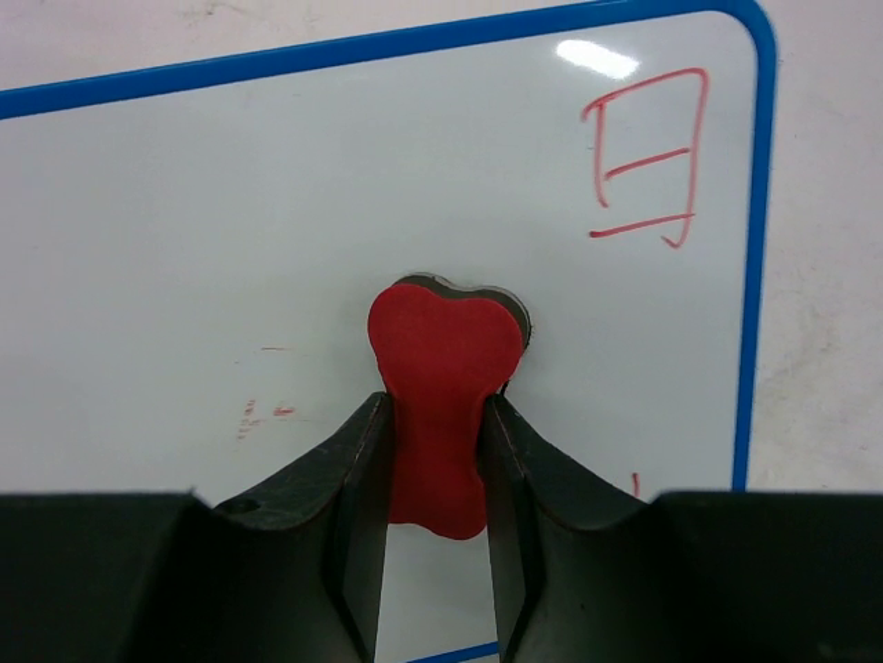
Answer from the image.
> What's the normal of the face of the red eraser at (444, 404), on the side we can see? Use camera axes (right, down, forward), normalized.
(-0.13, 0.20, -0.97)
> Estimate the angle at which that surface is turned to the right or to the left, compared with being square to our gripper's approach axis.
left by 10°
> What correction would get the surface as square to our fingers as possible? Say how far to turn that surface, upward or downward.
turn it down by 38°
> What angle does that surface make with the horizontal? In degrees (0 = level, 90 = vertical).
28°
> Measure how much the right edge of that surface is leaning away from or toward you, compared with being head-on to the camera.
toward by 7°
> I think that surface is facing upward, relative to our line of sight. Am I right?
no
